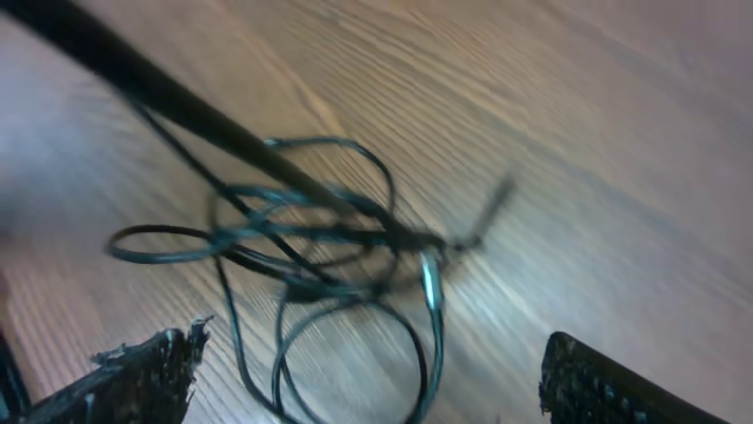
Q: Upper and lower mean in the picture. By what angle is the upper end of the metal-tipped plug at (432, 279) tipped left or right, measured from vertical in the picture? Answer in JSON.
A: {"direction": "left", "degrees": 7}
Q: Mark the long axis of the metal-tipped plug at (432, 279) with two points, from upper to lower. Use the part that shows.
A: (428, 249) and (436, 310)
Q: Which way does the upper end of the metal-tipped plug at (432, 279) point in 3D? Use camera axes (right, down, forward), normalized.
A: [-0.09, -0.95, 0.29]
